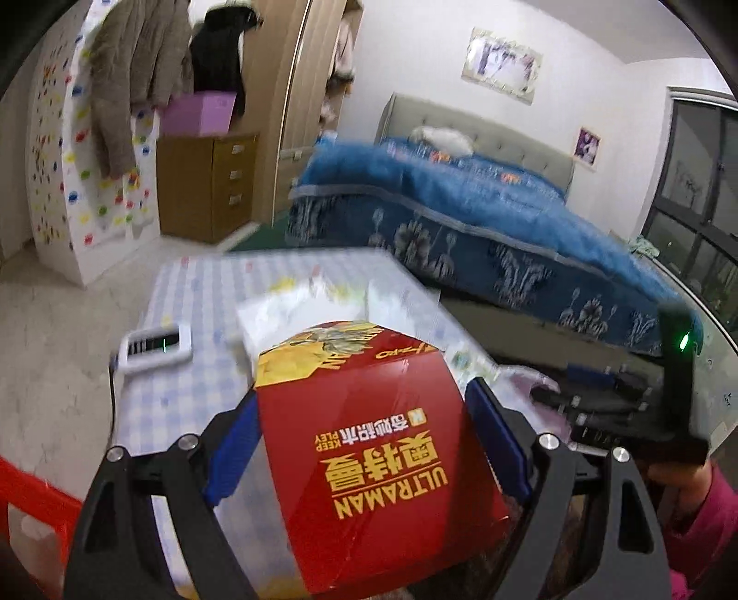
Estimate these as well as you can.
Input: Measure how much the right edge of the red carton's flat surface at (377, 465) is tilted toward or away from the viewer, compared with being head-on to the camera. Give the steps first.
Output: Normal (right, down, forward): [0.09, -0.61, -0.78]
Result: away by 7 degrees
